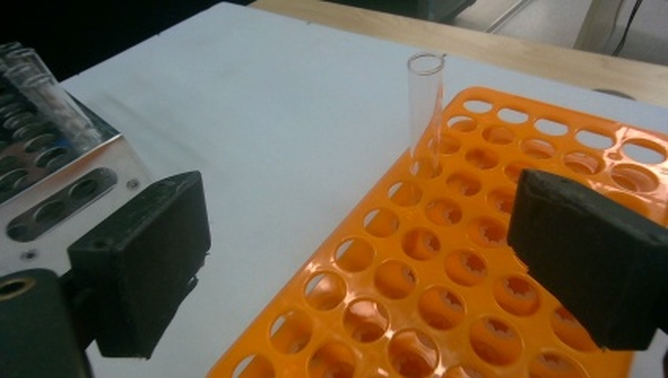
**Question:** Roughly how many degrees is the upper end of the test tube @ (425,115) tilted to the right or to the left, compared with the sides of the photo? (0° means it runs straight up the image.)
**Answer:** 2 degrees to the right.

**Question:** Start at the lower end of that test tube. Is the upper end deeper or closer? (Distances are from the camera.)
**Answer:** Closer.

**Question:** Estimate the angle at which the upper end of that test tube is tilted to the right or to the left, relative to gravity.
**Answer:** 2 degrees to the left.

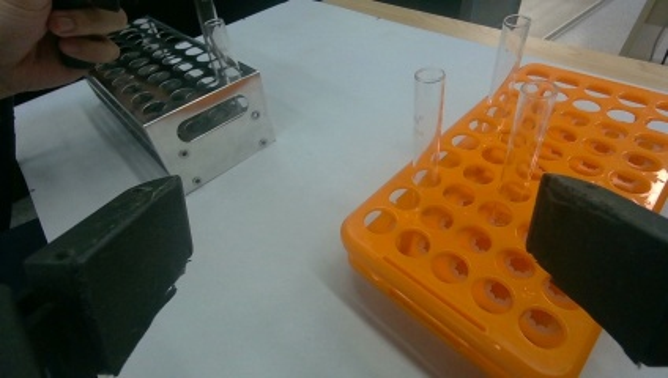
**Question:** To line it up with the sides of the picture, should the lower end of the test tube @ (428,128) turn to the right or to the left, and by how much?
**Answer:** Turn it 5 degrees to the right.

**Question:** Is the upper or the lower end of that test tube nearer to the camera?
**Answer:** The upper end.

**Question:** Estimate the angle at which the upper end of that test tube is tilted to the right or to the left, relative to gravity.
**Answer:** 2 degrees to the left.

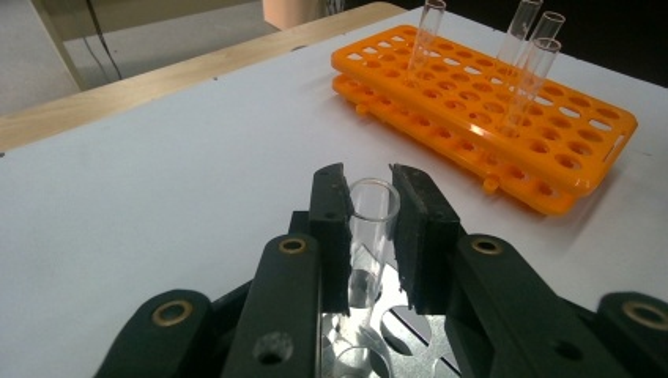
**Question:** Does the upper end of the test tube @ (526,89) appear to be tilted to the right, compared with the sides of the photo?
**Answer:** Yep.

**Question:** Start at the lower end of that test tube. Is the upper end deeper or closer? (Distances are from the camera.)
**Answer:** Closer.

